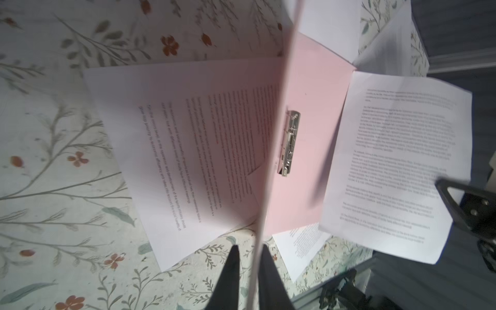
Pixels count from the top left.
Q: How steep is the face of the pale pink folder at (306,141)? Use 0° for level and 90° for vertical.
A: 0 deg.
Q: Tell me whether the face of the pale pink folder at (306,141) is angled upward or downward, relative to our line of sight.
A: Down.
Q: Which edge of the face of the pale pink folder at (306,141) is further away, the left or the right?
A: Right.
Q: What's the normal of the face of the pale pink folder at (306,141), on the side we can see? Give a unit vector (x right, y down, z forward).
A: (0.55, 0.22, -0.80)
